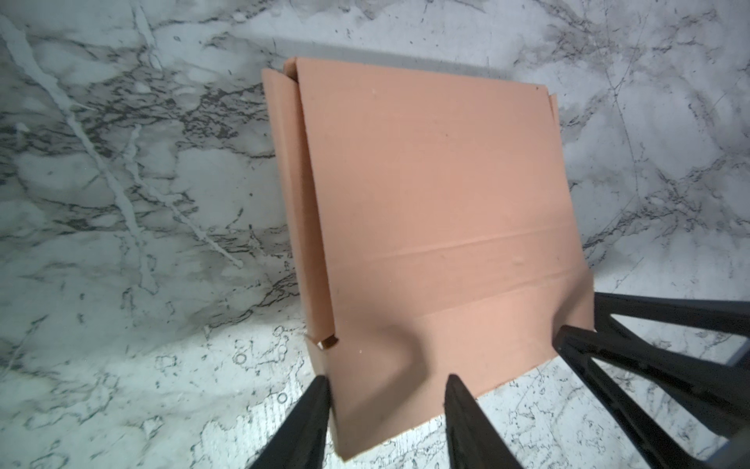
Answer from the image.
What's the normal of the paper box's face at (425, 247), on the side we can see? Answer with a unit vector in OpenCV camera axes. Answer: [0.34, -0.14, -0.93]
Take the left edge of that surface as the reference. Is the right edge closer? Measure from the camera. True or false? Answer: false
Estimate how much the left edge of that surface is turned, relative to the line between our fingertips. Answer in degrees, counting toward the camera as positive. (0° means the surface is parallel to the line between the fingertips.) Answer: 21
